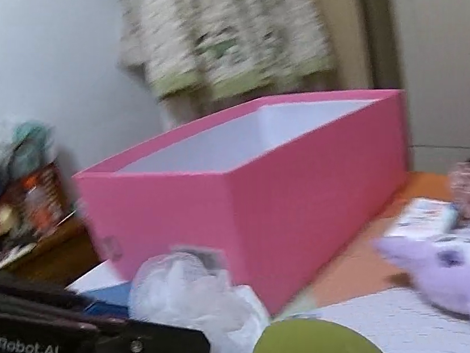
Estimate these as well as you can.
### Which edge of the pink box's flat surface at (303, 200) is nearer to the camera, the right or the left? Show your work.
Normal (right, down, forward): [0.73, 0.01, -0.69]
Result: Left.

